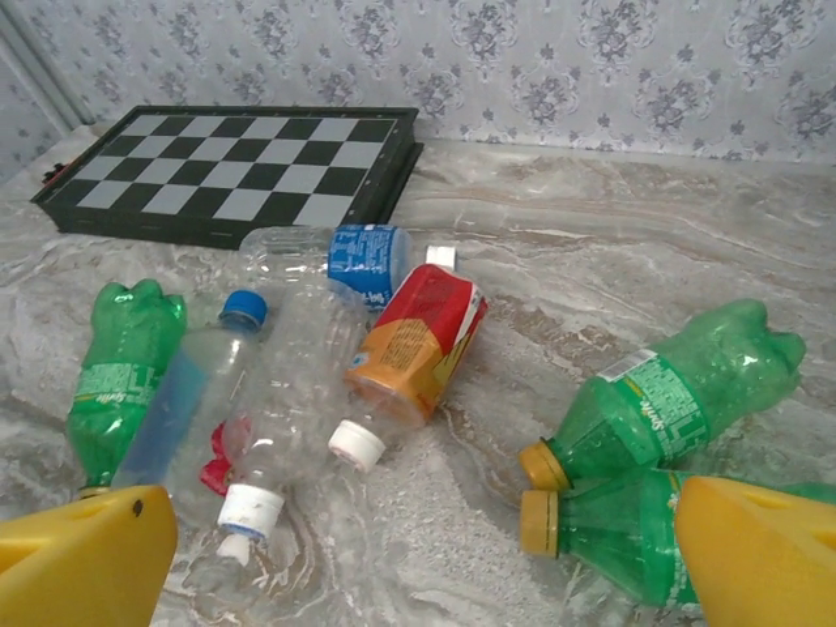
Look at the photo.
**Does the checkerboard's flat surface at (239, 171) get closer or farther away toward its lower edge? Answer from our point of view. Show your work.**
Normal (right, down, forward): [-0.15, -0.63, -0.77]
Result: closer

